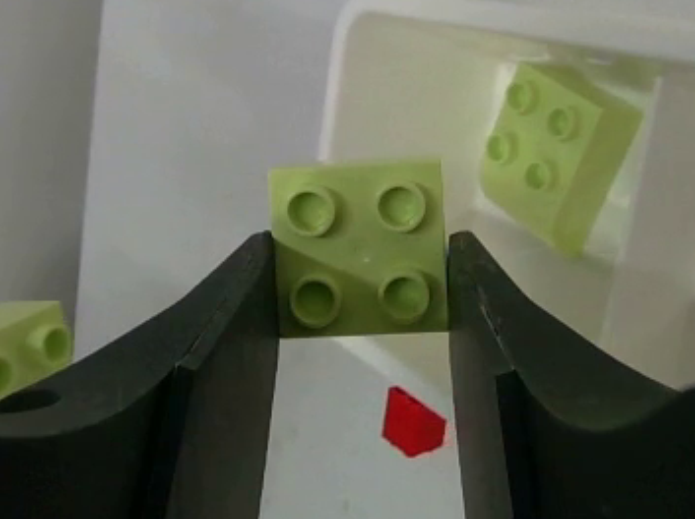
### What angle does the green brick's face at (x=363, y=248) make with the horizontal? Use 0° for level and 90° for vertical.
49°

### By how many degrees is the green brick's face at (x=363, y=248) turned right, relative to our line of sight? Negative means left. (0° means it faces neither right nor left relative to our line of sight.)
-3

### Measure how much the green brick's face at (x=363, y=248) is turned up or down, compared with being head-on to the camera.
down by 2°

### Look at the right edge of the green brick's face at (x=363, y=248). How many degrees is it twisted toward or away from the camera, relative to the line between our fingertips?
0°

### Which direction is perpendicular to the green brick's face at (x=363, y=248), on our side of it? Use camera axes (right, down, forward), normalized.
x=-0.07, y=0.05, z=-1.00

